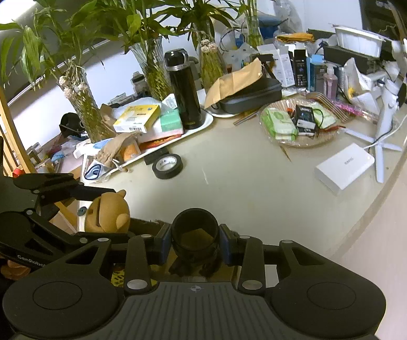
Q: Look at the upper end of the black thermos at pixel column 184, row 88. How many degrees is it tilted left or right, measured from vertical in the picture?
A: left by 15°
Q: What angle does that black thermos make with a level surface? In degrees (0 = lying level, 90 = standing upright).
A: 88°
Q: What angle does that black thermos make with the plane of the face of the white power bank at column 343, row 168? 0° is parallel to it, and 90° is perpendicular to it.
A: 88°
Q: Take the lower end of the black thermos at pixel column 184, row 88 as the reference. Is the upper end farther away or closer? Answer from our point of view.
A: closer
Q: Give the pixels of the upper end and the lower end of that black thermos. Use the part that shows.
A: column 173, row 49 and column 194, row 128
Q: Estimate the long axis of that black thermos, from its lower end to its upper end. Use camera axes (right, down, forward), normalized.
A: (-0.19, -0.73, -0.66)
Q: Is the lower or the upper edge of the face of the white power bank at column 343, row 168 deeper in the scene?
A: upper
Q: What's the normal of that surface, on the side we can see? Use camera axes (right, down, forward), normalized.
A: (-0.21, -0.72, -0.66)
